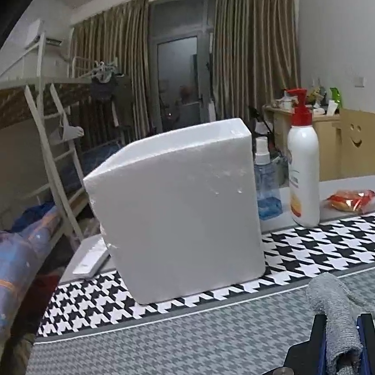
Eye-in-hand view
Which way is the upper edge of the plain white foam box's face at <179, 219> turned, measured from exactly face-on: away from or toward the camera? Toward the camera
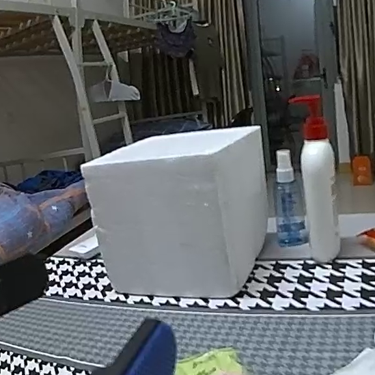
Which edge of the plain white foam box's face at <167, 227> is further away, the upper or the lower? The lower edge
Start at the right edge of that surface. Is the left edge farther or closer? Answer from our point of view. Farther
